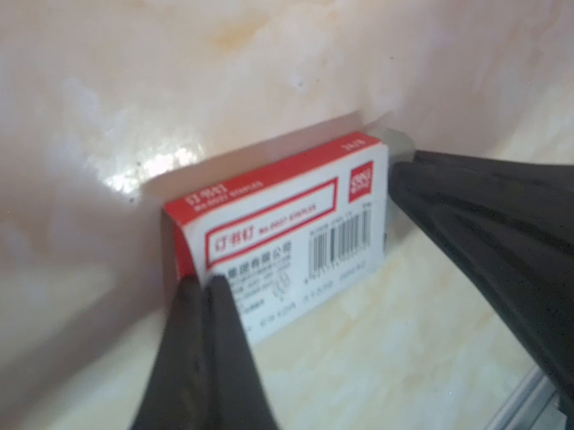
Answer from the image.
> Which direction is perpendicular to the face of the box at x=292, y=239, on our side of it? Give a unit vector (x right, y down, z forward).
[0.67, 0.36, -0.65]
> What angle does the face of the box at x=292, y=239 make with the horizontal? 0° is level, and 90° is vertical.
2 deg
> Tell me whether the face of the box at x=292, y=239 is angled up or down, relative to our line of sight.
down
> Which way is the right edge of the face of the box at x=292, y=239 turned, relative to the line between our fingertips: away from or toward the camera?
away from the camera
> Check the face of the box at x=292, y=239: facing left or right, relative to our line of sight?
right
